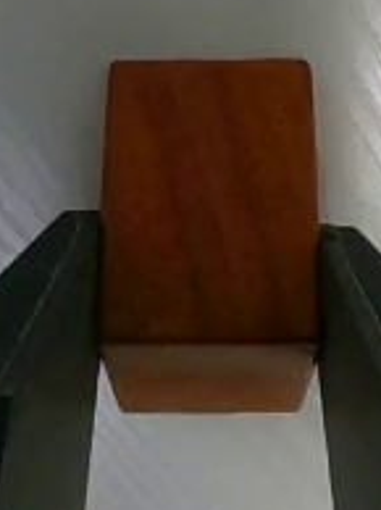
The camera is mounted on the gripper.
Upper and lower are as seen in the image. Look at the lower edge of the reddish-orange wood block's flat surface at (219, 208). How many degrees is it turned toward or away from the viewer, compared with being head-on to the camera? 14° toward
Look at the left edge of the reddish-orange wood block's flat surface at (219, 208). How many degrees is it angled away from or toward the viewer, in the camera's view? 2° toward
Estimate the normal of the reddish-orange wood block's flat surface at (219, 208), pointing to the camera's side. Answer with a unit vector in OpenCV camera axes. [0.00, -0.20, -0.98]
